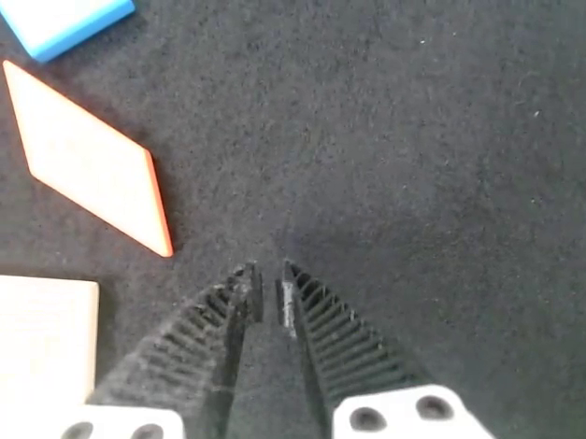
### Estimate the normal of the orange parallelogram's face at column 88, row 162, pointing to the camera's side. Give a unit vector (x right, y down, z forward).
(0.09, 0.08, -0.99)

